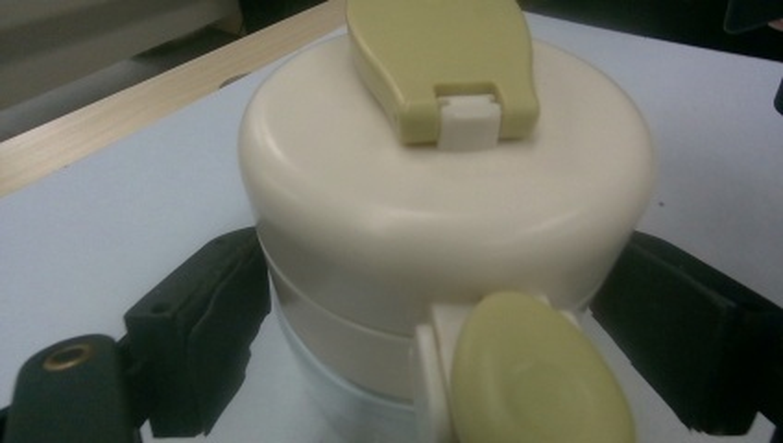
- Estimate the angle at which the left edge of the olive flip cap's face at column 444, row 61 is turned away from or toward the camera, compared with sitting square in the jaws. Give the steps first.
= Normal (right, down, forward): (0.04, -0.53, -0.85)
Line between the fingertips: (1.00, 0.00, 0.00)
Result: toward the camera by 3°
